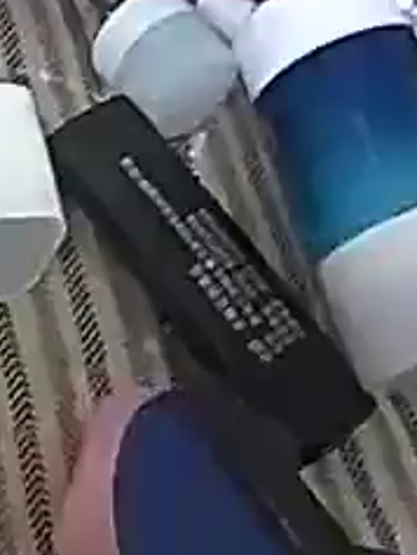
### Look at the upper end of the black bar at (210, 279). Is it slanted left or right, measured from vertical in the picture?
Left.

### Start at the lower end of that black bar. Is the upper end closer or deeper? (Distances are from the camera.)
Deeper.

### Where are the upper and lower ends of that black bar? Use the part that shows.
(73, 114) and (342, 447)

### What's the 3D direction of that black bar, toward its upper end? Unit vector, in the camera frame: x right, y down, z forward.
(-0.63, -0.75, 0.20)

